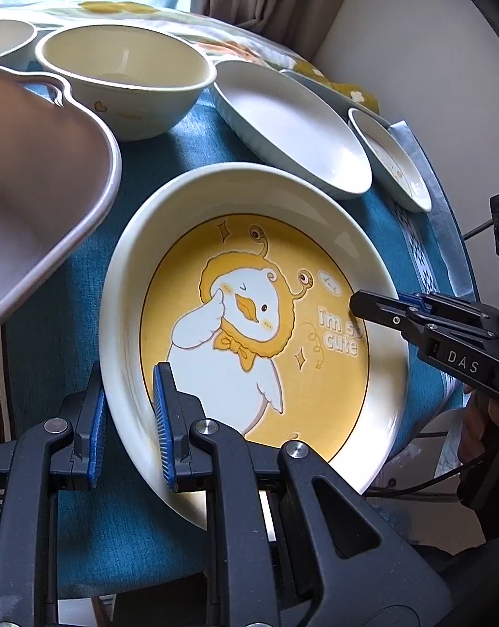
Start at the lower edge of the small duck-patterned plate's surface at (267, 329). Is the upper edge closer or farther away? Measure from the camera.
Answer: farther away
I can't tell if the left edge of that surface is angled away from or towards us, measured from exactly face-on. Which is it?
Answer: towards us
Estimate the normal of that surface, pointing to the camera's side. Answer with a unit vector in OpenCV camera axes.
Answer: [0.50, -0.28, -0.82]
